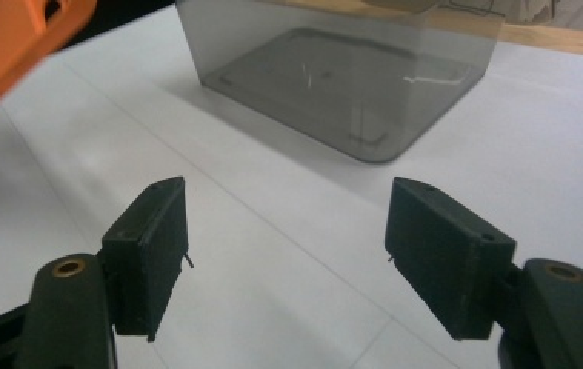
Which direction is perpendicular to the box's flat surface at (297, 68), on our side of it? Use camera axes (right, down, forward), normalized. (-0.67, 0.59, -0.44)
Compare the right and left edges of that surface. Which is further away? the left edge
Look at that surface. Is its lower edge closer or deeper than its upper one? deeper
